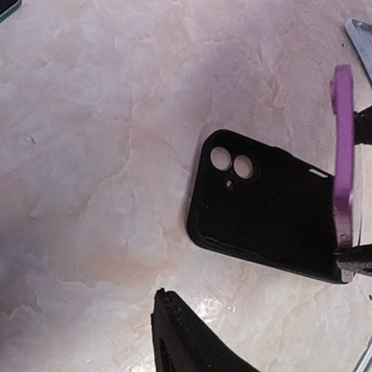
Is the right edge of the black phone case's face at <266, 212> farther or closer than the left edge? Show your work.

Normal (right, down, forward): x=0.40, y=-0.27, z=-0.88
Result: Farther.

